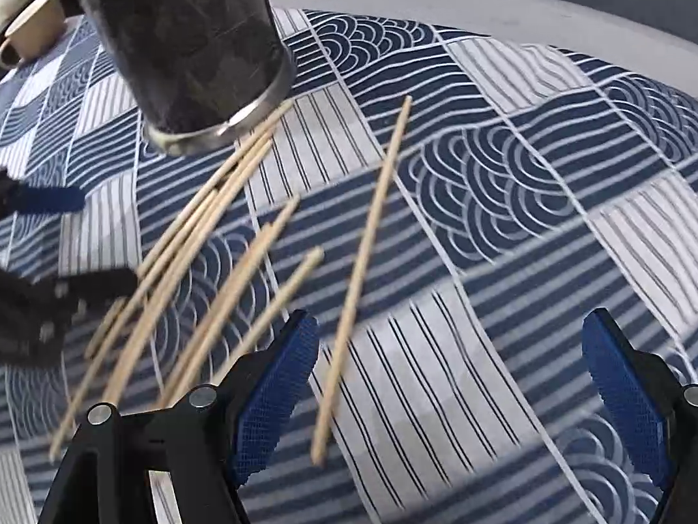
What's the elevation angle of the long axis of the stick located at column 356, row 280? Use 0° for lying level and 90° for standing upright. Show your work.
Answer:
Ends: lower column 315, row 465; upper column 409, row 95
Axis, upper to lower (right, down, forward): (-0.25, 0.89, -0.37)
Up: (-0.19, -0.42, -0.89)
Result: 0°.
